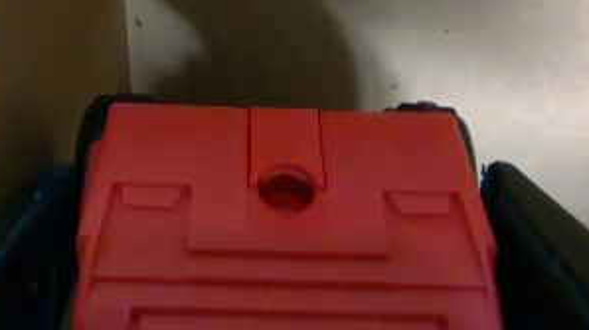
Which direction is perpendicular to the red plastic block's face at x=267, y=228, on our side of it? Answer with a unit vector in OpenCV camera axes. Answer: x=0.07, y=-0.36, z=-0.93
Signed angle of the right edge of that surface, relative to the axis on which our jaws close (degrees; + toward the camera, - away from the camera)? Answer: -1
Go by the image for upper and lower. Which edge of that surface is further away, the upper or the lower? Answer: Upper.
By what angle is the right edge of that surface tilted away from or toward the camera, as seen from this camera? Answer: 2 deg away.
